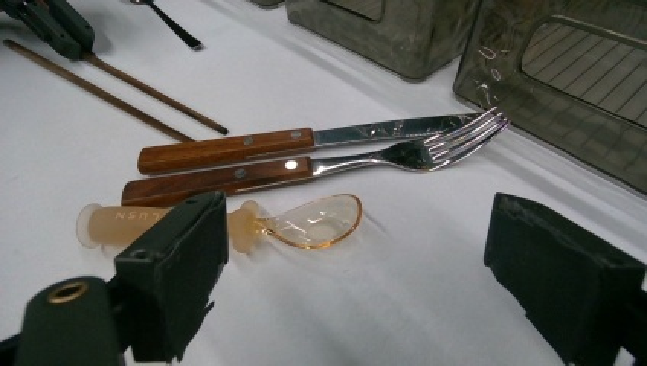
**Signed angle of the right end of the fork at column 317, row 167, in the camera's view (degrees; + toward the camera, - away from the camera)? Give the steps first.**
Ends: right column 511, row 140; left column 120, row 195
Axis, left to right (right, down, forward): x=0.98, y=-0.14, z=0.10
Result: -7

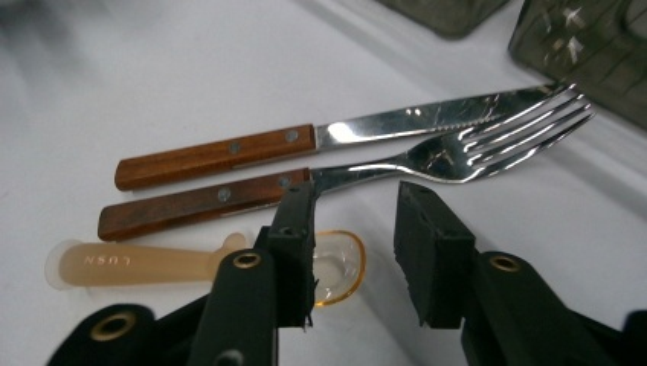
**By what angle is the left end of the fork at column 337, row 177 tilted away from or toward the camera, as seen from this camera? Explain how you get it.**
Ends: left column 96, row 223; right column 596, row 128
Axis, right to left (right, down, forward): x=-0.98, y=0.19, z=0.08
Result: away by 3 deg

